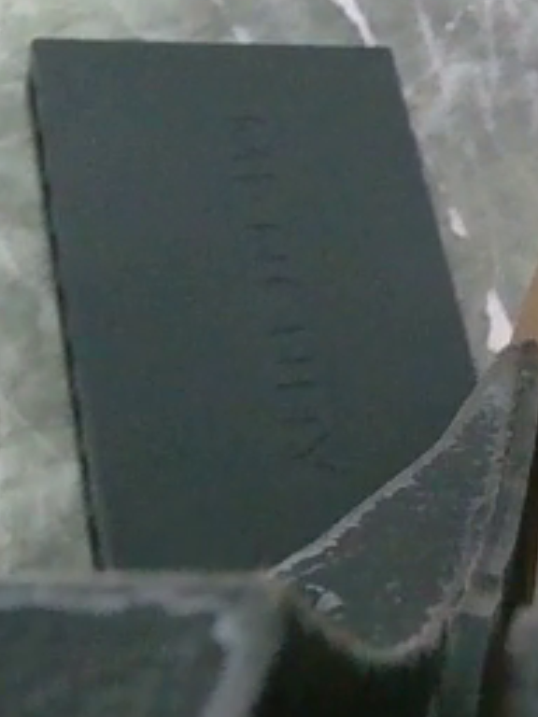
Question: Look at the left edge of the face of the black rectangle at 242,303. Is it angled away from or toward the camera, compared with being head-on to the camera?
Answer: toward

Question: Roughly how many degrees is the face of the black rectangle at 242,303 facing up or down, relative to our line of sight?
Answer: 23° up

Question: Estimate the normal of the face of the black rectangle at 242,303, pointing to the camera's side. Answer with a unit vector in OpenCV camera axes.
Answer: (0.22, -0.35, -0.91)

